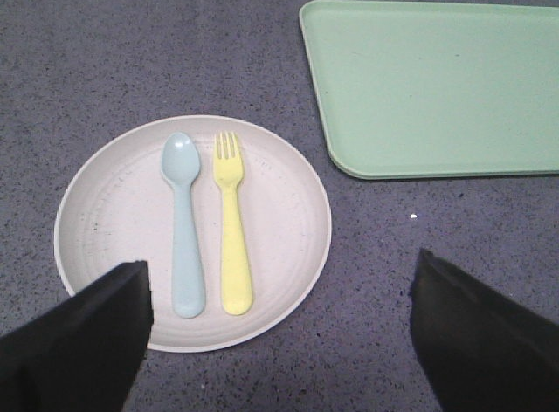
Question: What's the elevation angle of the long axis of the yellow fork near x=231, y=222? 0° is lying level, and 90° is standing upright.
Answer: 1°

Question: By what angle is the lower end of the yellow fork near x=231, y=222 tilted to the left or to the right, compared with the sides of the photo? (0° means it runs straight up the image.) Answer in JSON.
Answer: {"direction": "right", "degrees": 4}

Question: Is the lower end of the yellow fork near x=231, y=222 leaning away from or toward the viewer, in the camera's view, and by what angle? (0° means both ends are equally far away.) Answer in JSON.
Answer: {"direction": "toward", "degrees": 33}

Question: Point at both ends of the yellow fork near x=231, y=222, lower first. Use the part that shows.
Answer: x=238, y=314 and x=224, y=132

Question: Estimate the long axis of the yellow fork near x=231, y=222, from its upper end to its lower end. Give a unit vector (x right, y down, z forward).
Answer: x=0.13, y=0.83, z=-0.55

